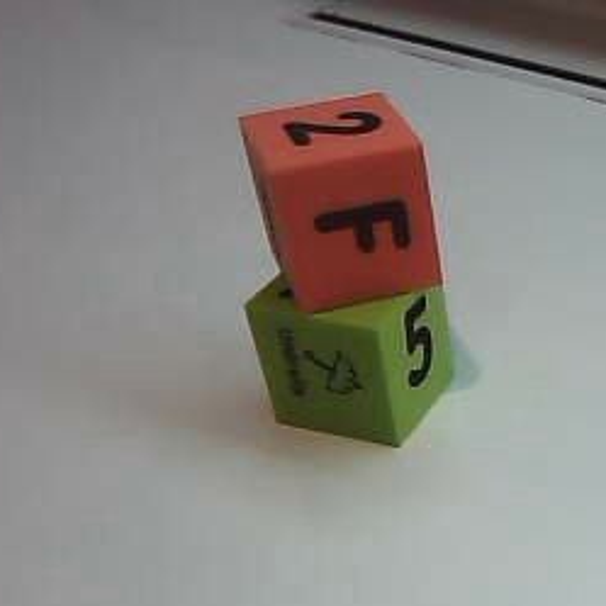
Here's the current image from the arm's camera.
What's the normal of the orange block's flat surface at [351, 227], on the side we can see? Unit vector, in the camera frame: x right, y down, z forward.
x=0.26, y=0.45, z=-0.85
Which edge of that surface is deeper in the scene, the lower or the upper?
The lower edge
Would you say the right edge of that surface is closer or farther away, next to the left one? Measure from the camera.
Farther away
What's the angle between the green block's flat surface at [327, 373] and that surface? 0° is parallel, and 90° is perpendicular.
44°
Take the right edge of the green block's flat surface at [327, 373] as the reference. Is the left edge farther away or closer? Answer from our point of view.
Farther away
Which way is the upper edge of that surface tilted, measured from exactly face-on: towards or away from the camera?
Towards the camera
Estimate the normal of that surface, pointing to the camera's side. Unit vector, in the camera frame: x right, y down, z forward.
x=-0.47, y=0.49, z=-0.73
